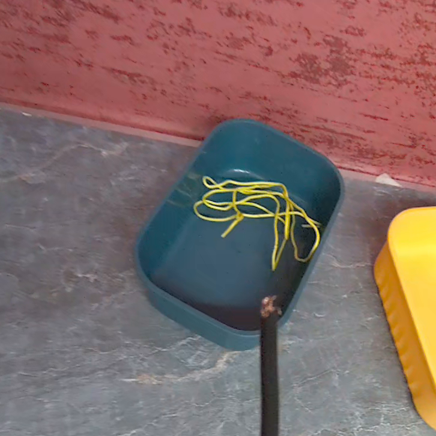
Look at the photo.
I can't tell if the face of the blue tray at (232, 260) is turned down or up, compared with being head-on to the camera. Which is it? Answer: up
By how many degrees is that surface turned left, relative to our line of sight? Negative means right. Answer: -7
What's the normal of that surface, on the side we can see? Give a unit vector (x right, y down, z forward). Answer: x=0.08, y=-0.61, z=-0.79
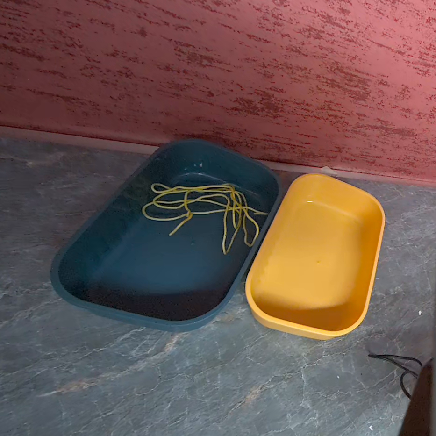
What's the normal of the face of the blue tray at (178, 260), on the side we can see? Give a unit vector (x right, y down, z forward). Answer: x=-0.04, y=-0.49, z=-0.87
